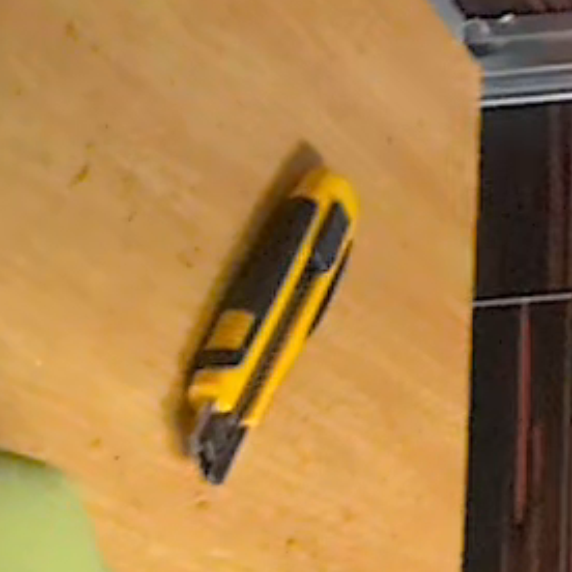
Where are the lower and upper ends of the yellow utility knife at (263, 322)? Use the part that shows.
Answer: (187, 471) and (339, 175)
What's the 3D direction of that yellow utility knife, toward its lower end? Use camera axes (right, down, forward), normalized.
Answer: (-0.35, 0.65, -0.68)
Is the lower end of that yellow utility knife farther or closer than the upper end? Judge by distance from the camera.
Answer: Closer.
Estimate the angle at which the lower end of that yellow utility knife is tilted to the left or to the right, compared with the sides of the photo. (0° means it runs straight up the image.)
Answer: 27° left.
